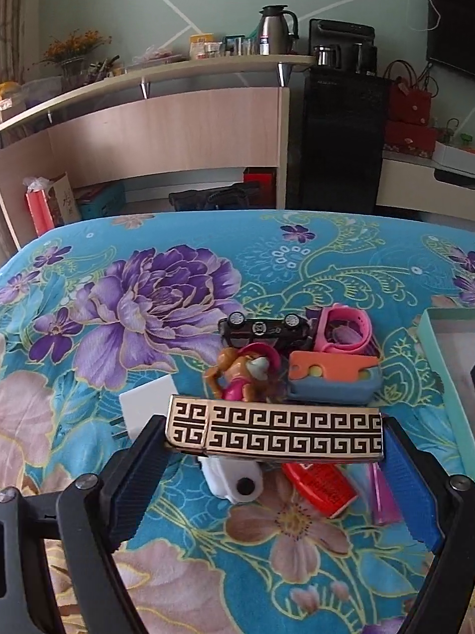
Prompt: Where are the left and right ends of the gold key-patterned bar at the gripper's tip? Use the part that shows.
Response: [167, 419] and [383, 438]

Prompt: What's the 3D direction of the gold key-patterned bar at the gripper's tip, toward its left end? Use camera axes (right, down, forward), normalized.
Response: x=-0.99, y=-0.08, z=0.15

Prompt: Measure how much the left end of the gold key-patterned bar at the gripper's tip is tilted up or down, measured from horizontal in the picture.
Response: 5 degrees up

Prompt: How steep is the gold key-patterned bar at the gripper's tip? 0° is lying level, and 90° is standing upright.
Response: 1 degree

